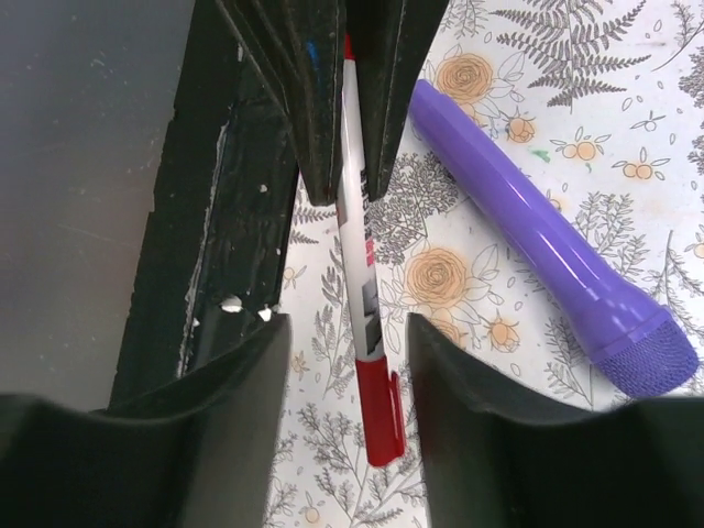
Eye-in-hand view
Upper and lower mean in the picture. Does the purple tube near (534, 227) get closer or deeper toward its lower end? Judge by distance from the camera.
closer
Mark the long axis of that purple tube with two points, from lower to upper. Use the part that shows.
(676, 387) and (410, 89)
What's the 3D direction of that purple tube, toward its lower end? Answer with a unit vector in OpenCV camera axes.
x=0.51, y=0.77, z=-0.38
